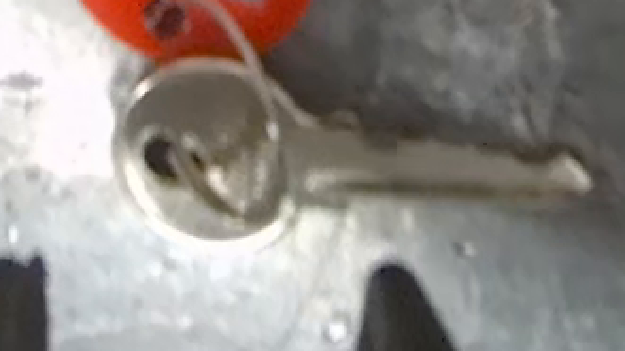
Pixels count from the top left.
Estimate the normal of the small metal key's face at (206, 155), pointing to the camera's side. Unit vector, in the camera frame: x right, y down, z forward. (-0.16, 0.57, -0.81)
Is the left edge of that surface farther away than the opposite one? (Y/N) Y
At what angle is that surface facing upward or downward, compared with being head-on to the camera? down by 35°
